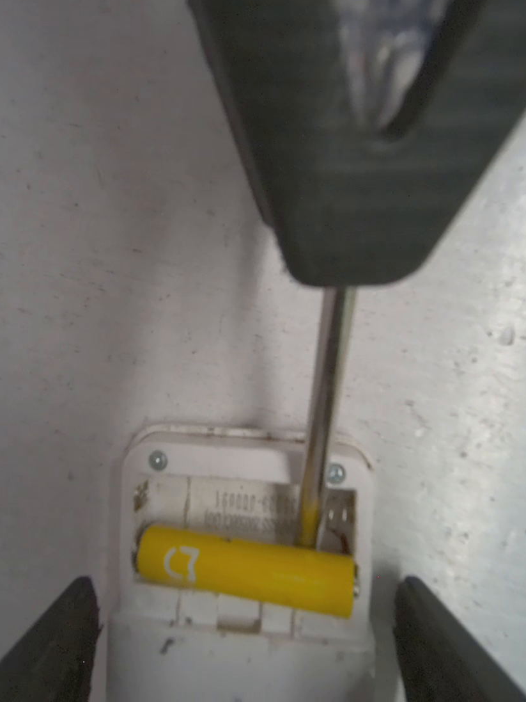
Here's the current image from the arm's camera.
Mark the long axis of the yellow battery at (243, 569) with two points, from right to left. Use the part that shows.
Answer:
(354, 590) and (137, 550)
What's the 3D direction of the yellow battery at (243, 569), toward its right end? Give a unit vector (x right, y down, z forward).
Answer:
[0.99, 0.07, -0.14]
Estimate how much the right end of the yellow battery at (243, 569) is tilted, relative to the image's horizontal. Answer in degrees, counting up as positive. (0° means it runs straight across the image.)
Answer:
-11
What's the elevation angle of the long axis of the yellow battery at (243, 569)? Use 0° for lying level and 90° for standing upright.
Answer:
5 degrees
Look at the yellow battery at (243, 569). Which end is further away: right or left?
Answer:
left
